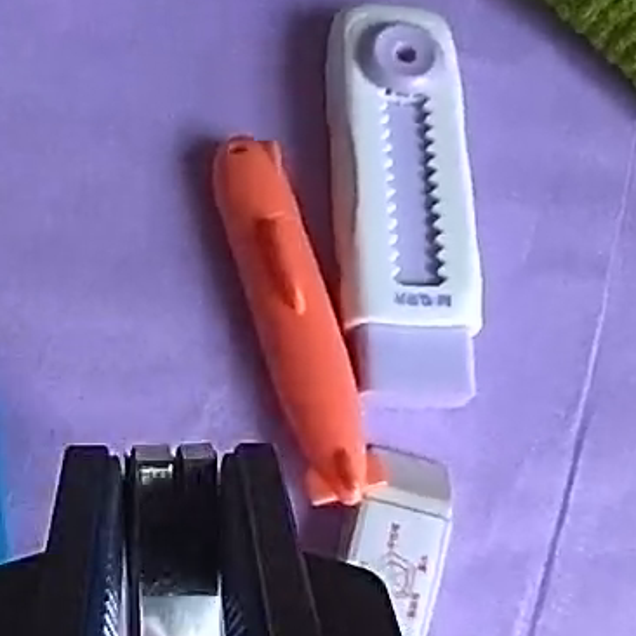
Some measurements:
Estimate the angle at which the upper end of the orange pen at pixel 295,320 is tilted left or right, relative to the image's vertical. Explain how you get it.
Ends: upper 234,136; lower 354,505
Result: left by 18°
